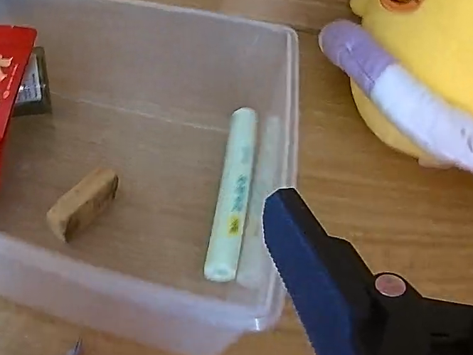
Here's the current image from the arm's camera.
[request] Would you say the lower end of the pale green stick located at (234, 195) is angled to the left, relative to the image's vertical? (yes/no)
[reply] yes
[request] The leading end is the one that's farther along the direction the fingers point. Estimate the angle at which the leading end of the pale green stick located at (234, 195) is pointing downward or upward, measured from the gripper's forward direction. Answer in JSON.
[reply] {"direction": "up", "degrees": 26}
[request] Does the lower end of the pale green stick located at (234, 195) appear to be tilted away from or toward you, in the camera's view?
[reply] toward
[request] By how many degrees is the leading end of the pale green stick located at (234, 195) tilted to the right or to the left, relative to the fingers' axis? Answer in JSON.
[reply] {"direction": "right", "degrees": 19}
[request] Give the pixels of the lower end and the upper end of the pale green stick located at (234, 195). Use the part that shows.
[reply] (218, 282) and (247, 107)
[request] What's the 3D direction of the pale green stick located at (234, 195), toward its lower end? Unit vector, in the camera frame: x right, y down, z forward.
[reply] (-0.11, 0.77, -0.62)
